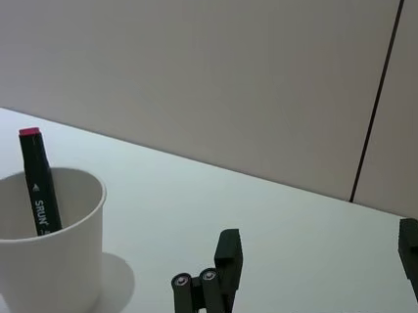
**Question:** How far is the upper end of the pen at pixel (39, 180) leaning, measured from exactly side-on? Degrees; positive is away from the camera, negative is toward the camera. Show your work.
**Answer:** Ends: upper (28, 128); lower (50, 233)
Axis, lower to upper (right, down, forward): x=-0.19, y=-0.98, z=-0.06
Result: -2

